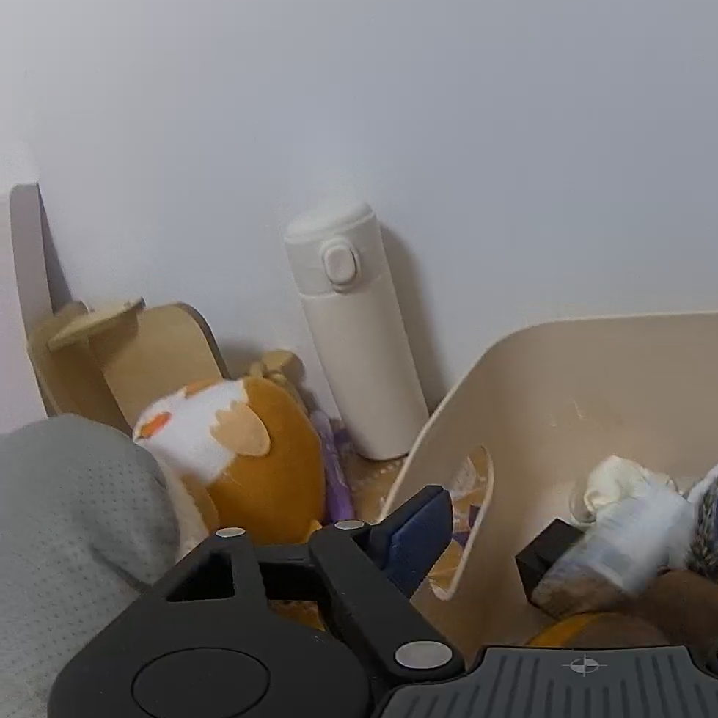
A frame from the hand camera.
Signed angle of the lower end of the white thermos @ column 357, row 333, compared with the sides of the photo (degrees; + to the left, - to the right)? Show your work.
Ends: lower column 396, row 458; upper column 325, row 206
Result: -16
